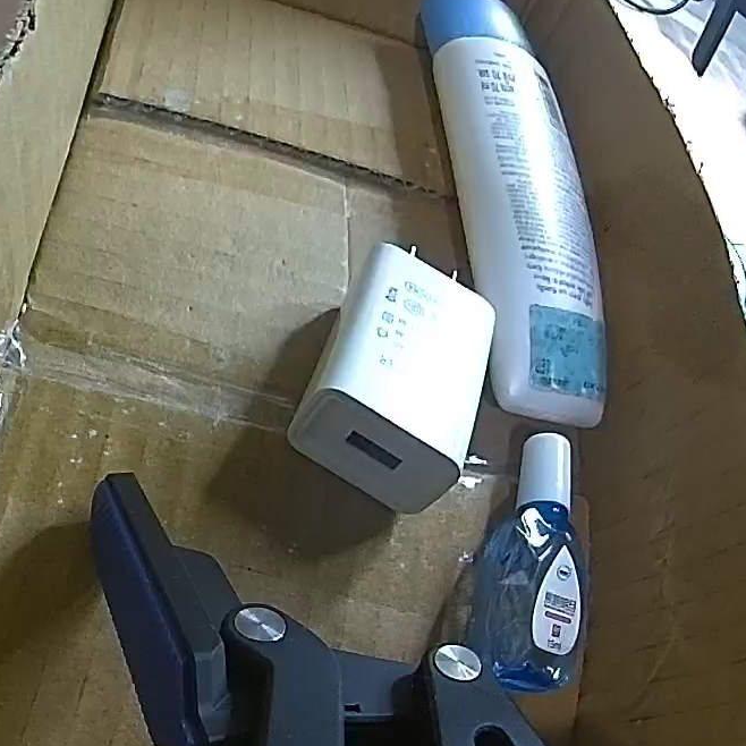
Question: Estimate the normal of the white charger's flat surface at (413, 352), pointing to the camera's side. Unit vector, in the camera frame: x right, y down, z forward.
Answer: [0.47, -0.50, -0.73]

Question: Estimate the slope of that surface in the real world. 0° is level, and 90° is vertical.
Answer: 5°

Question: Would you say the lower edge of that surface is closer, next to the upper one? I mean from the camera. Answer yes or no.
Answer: yes

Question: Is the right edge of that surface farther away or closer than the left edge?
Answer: farther away

